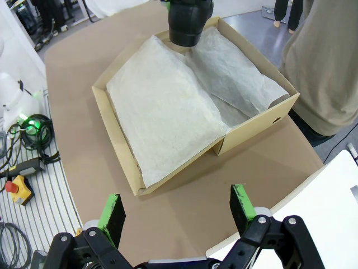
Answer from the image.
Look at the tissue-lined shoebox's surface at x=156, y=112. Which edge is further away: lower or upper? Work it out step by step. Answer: Normal (right, down, forward): [-0.55, -0.08, -0.83]
Result: the upper edge
